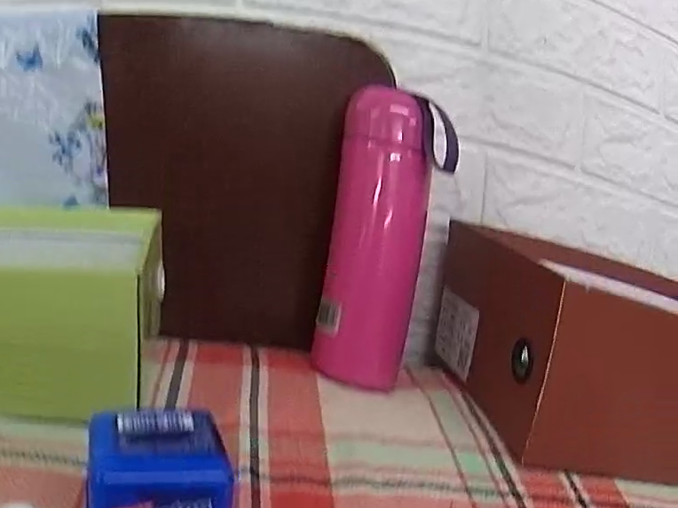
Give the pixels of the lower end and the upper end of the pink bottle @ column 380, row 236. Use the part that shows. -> column 347, row 382 and column 400, row 89
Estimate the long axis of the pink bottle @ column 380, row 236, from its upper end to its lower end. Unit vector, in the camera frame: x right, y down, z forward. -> (-0.23, 0.97, -0.03)
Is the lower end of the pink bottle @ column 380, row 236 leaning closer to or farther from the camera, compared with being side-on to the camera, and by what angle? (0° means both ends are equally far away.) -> Closer by 4°.
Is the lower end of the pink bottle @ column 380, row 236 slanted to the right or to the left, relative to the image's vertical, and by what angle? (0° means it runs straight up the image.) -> Left by 10°.
